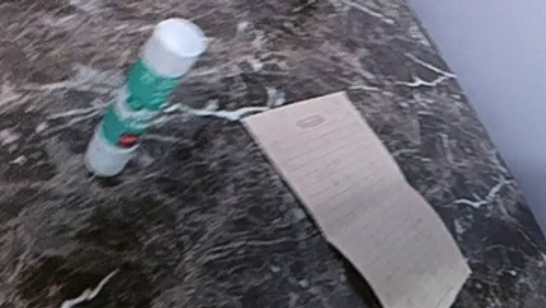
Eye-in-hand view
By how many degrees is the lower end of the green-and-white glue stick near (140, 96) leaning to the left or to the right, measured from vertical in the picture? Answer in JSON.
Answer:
{"direction": "left", "degrees": 33}
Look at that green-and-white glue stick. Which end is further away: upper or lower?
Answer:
lower
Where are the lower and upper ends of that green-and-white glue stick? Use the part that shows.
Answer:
(95, 174) and (192, 23)
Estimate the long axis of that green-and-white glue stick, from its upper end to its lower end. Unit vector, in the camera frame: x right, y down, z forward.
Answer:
x=-0.58, y=0.58, z=0.57
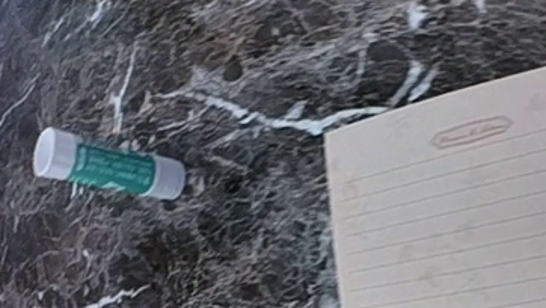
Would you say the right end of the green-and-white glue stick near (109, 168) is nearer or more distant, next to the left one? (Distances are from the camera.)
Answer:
more distant
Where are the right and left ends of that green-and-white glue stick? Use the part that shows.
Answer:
(184, 183) and (34, 153)
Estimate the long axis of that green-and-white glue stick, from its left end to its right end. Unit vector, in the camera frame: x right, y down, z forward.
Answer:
x=0.67, y=0.20, z=0.71
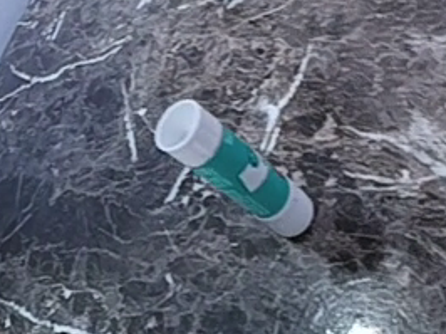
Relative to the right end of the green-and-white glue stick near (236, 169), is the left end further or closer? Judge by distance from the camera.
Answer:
closer
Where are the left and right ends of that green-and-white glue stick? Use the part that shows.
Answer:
(164, 114) and (307, 228)
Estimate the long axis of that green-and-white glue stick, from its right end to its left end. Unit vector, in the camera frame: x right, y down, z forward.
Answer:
x=-0.62, y=-0.46, z=-0.64
